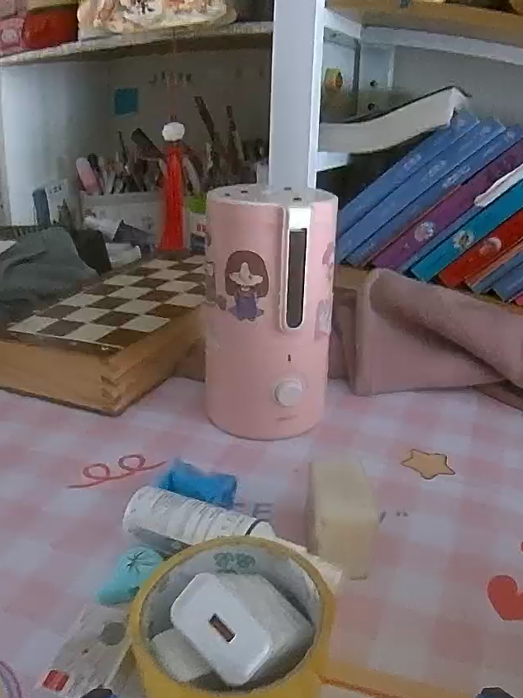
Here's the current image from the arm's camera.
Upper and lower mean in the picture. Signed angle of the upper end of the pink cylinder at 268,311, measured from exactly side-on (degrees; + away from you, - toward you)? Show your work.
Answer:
Ends: upper 272,185; lower 266,439
Axis, lower to upper (right, down, forward): (0.01, -0.91, -0.41)
Result: -22
